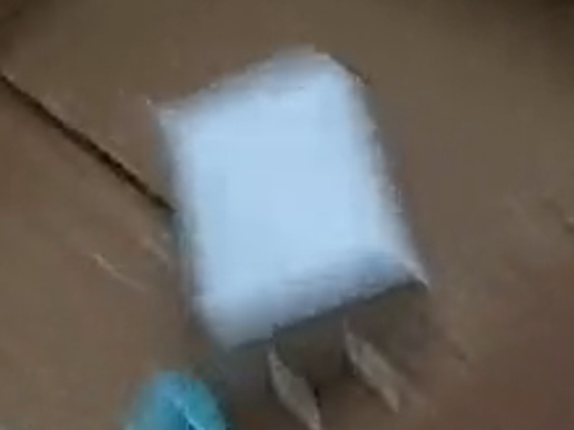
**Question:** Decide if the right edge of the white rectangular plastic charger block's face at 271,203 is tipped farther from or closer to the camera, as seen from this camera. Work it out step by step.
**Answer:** Normal (right, down, forward): [-0.33, -0.57, -0.76]
Result: Closer to the camera

